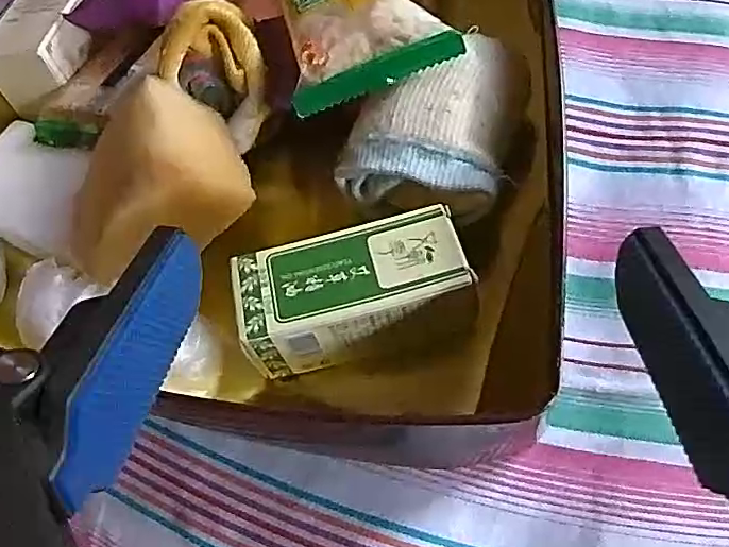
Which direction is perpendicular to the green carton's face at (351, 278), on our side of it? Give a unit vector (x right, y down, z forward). [-0.19, -0.48, -0.86]
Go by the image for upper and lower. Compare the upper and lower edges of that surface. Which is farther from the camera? upper
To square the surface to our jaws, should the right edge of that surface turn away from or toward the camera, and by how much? turn it away from the camera by 8°
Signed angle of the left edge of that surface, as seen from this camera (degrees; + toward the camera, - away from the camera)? -13
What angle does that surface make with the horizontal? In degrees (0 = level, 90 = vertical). 3°
